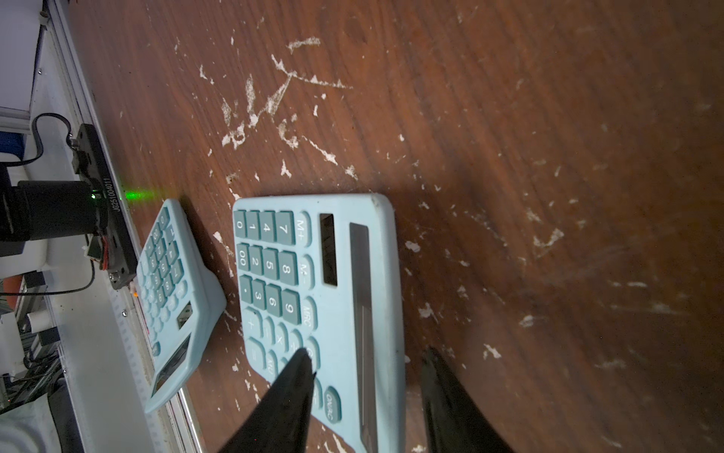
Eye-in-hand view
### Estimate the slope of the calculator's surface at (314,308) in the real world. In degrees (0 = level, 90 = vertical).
8 deg

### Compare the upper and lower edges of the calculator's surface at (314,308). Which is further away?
The lower edge

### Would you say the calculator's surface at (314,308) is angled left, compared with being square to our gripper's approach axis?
Yep

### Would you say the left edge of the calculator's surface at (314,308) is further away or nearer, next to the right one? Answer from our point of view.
Further away

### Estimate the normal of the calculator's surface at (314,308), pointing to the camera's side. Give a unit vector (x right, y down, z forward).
x=-0.63, y=0.12, z=-0.76

